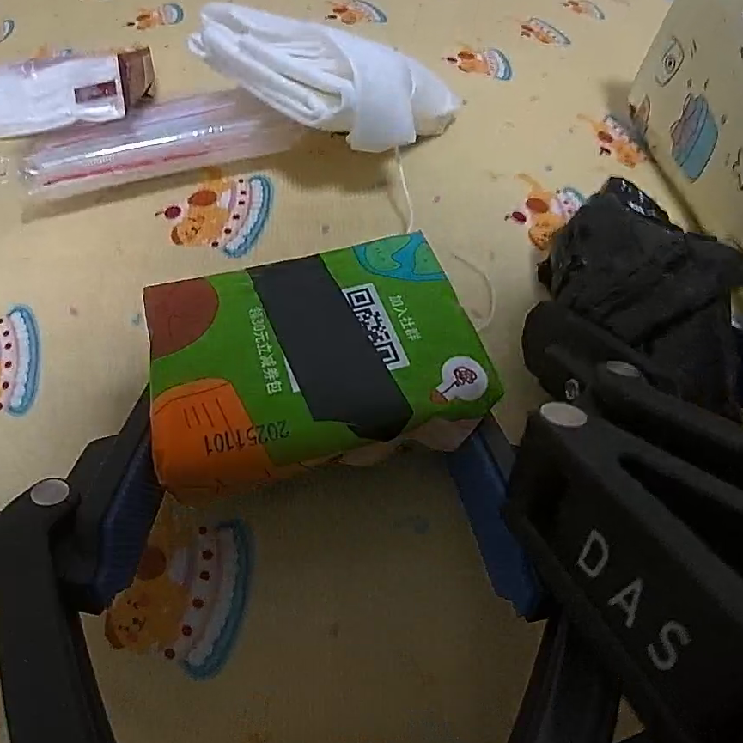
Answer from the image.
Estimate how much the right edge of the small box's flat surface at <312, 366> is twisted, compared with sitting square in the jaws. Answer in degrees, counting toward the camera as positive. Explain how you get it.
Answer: Normal (right, down, forward): (0.08, -0.57, -0.82)
Line between the fingertips: (0.99, -0.01, 0.13)
Result: 1
